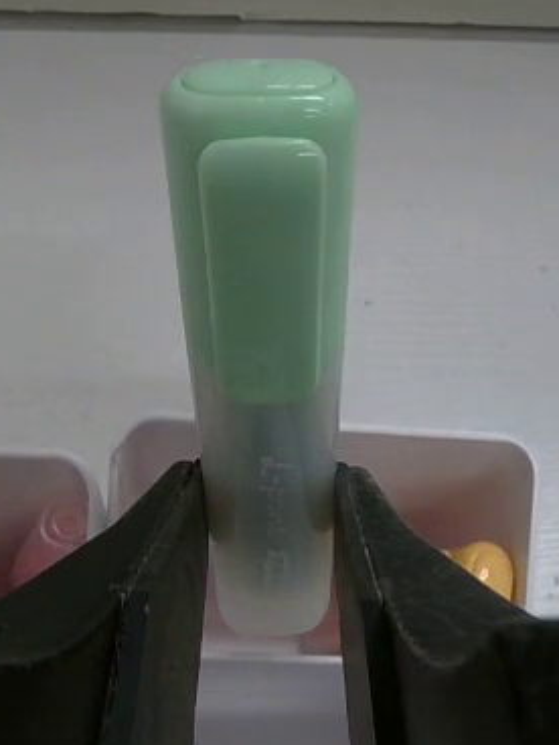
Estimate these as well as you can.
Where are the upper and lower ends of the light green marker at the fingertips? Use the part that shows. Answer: <262, 61> and <268, 635>
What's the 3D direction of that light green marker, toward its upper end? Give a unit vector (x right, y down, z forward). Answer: x=0.00, y=-0.74, z=-0.67
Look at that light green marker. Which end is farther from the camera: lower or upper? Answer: Lower.
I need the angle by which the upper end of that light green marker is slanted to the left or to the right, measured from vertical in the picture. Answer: Left by 1 deg.
